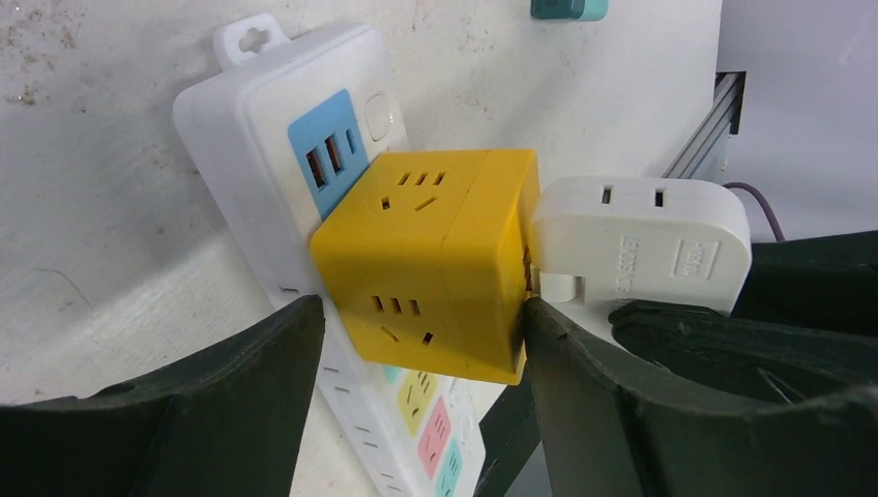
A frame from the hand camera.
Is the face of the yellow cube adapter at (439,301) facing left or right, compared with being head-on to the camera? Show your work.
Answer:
Normal (right, down, forward): [-0.32, 0.60, -0.73]
Result: left
